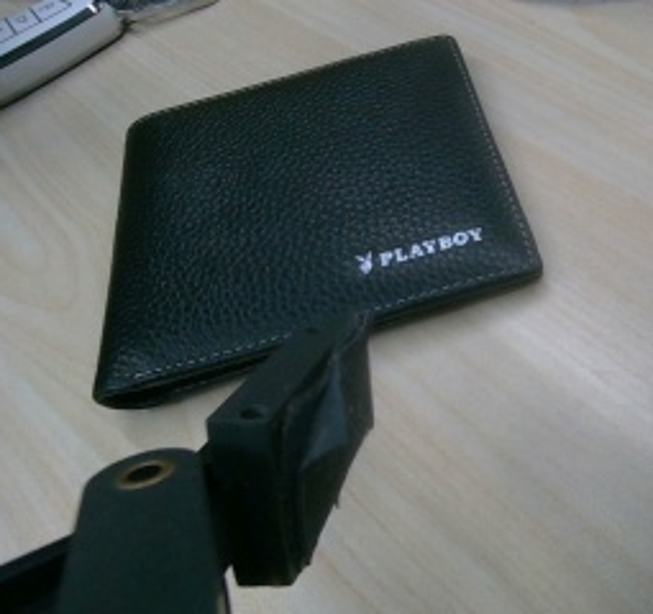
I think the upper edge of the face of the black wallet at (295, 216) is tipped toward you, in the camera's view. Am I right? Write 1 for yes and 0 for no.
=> 0
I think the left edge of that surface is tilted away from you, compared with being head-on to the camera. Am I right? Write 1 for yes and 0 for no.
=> 1
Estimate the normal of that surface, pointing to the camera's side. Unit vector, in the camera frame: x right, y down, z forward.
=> x=-0.38, y=-0.46, z=-0.80
